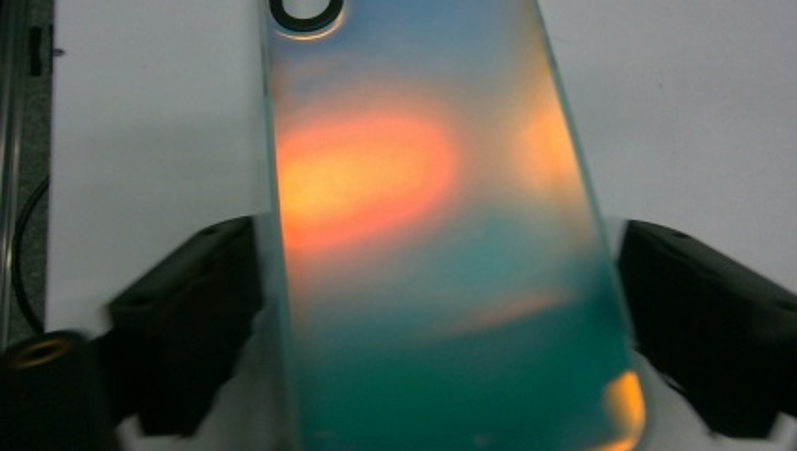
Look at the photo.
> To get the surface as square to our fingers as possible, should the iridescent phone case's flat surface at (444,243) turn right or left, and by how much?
0 degrees
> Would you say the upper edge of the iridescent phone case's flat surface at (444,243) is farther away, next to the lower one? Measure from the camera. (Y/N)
Y
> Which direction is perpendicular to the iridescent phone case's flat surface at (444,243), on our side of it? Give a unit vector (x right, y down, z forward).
x=0.00, y=-0.22, z=-0.97
